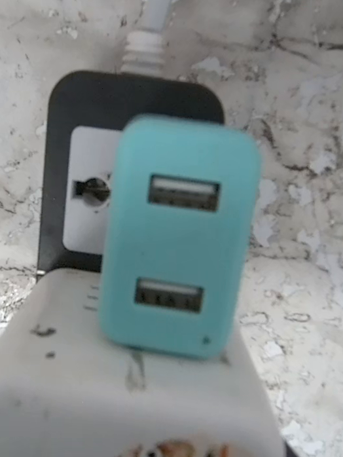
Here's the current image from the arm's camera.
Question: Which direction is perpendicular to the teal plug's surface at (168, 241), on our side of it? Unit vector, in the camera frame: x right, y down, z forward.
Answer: (0.01, 0.16, -0.99)

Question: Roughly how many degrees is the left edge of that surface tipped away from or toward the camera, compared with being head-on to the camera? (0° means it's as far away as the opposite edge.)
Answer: 0°

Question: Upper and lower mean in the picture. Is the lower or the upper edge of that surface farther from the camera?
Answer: lower

